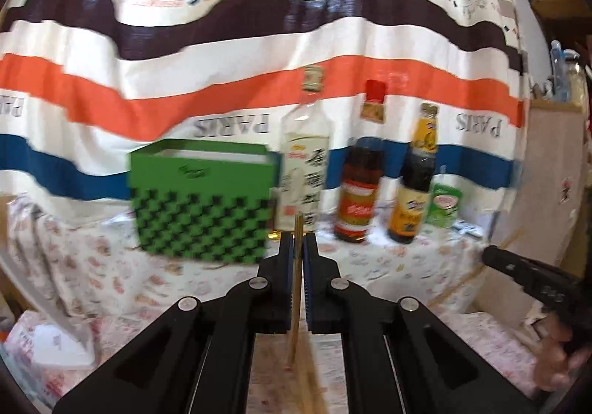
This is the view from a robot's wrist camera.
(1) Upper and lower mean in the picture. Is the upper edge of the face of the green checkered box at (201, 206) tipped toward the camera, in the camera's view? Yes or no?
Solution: yes
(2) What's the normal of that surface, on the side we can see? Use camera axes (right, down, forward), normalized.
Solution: x=0.18, y=0.41, z=-0.89
